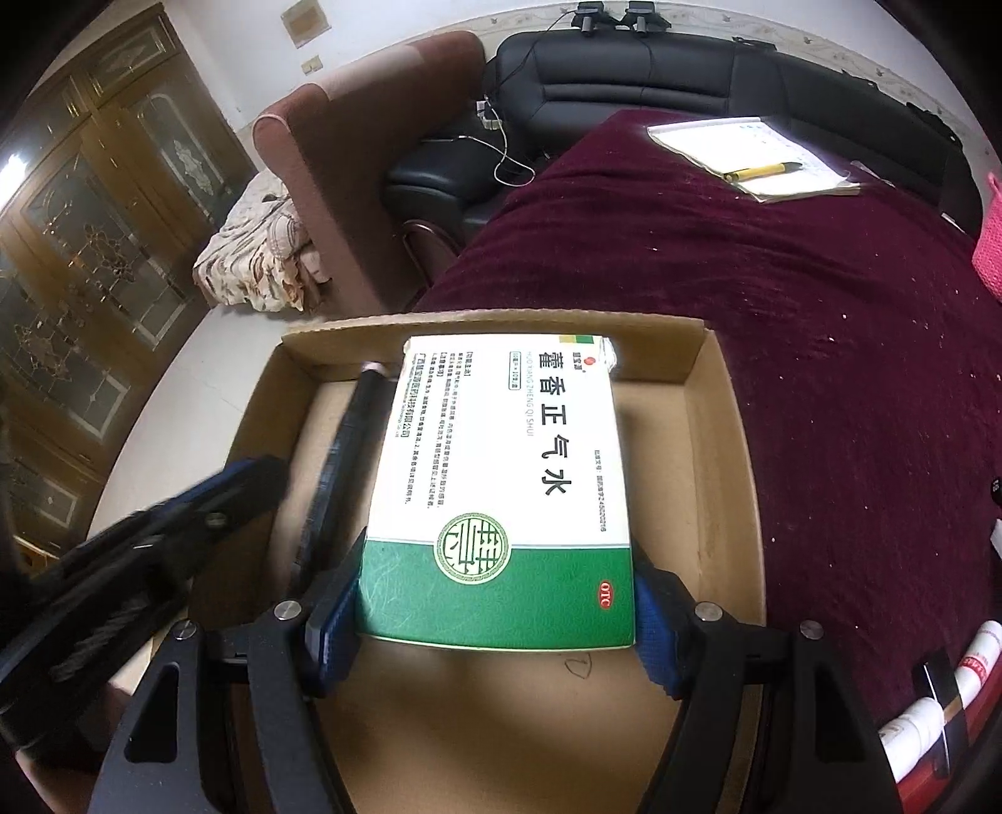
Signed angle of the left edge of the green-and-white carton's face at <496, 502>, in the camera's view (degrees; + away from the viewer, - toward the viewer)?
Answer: 6
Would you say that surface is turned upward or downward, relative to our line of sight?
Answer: up
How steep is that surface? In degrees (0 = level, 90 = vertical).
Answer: 4 degrees
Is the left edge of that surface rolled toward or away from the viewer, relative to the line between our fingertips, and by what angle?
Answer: away by 6 degrees
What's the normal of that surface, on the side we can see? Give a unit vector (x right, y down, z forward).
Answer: (-0.09, -0.56, -0.82)
